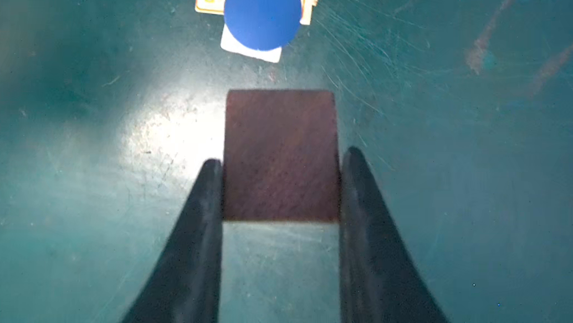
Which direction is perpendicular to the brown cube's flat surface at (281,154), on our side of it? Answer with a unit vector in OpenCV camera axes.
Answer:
x=0.05, y=0.10, z=-0.99
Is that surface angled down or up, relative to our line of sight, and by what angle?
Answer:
5 deg down.
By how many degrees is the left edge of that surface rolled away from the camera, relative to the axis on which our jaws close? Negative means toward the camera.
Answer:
2
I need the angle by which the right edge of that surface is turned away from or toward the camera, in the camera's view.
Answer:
2 deg away.
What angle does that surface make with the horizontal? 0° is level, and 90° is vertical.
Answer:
25 deg.
